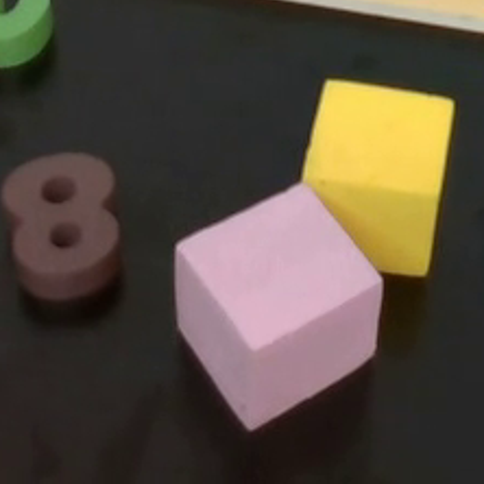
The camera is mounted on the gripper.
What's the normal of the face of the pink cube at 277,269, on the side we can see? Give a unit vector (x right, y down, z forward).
[0.05, -0.61, -0.79]
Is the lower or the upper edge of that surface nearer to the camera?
the lower edge
